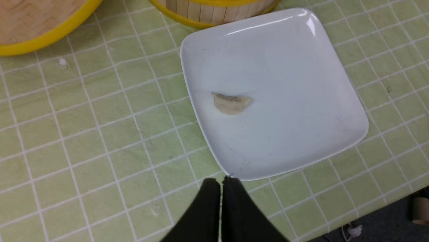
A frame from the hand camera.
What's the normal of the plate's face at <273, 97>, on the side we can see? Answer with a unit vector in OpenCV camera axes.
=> (0.11, -0.30, -0.95)
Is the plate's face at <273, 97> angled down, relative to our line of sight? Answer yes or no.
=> No
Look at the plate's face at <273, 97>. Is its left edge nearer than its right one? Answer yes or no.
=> Yes
